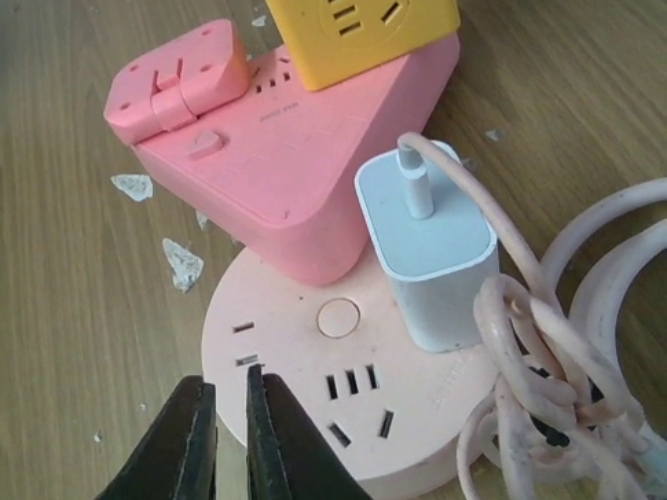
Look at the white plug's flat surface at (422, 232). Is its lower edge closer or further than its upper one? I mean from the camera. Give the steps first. Normal (right, down, forward): x=-0.31, y=-0.51, z=-0.81
Result: closer
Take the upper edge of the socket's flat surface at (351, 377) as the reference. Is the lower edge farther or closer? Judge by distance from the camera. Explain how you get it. Normal (right, down, forward): x=-0.30, y=-0.52, z=-0.80
Result: closer
